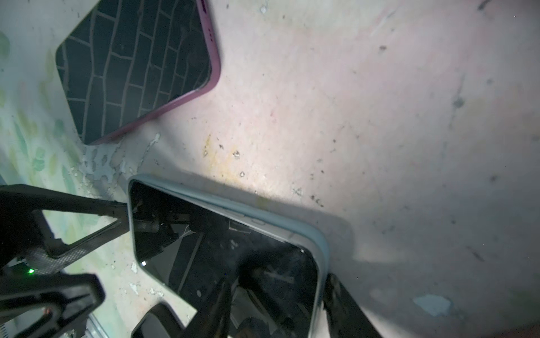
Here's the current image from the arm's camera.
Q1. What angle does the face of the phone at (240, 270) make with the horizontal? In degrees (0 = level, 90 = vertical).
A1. 3 degrees

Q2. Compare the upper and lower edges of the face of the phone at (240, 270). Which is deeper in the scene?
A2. lower

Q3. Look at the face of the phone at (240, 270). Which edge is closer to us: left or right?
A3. right

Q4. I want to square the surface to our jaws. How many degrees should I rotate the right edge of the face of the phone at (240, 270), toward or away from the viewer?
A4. turn it 27 degrees away from the viewer

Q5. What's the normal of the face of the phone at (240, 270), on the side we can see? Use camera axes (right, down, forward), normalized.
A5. [-0.46, 0.11, -0.88]

